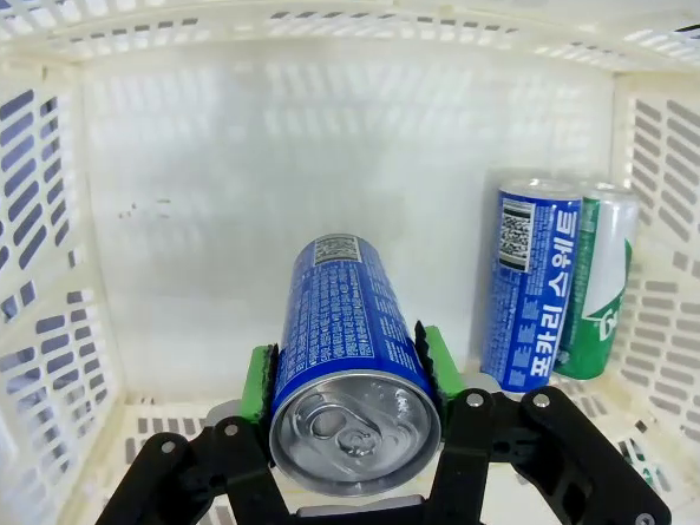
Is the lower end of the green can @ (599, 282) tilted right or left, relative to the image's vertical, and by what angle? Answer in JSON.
{"direction": "left", "degrees": 10}
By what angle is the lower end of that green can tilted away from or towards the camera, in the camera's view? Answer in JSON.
{"direction": "away", "degrees": 19}
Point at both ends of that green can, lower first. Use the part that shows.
(577, 378) and (612, 184)
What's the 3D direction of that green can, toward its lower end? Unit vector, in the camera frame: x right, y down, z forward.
x=0.01, y=0.95, z=0.32
